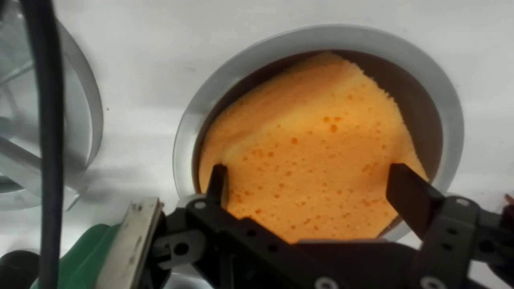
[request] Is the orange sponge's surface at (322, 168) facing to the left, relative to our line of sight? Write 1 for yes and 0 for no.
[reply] 0
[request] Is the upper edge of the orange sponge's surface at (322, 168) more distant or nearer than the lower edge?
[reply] nearer
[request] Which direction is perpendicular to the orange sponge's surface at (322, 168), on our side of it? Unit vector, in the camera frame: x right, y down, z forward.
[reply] x=0.09, y=0.40, z=-0.91
